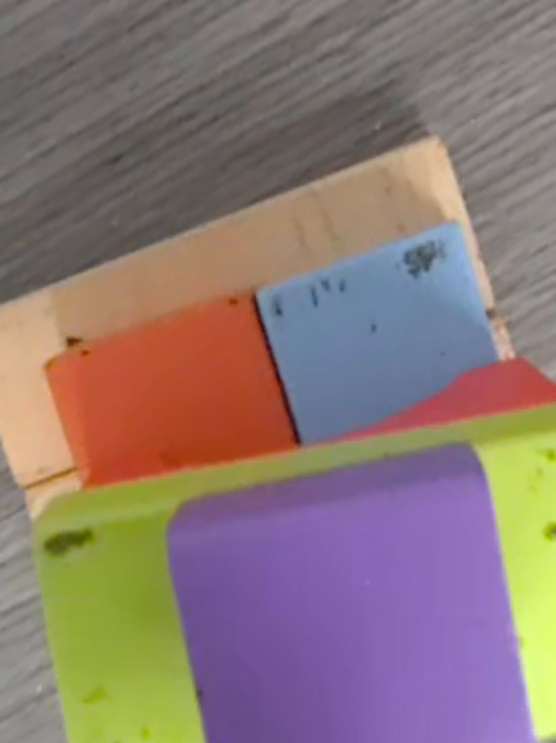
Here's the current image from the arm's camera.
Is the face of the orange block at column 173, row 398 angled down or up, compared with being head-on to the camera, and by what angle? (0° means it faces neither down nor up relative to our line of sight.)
down by 5°
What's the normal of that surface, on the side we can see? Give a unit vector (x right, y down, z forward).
(-0.01, 0.07, -1.00)
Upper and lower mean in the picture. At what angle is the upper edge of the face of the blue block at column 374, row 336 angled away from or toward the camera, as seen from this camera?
toward the camera by 3°
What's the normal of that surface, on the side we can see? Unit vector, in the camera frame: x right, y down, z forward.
(-0.03, 0.08, -1.00)
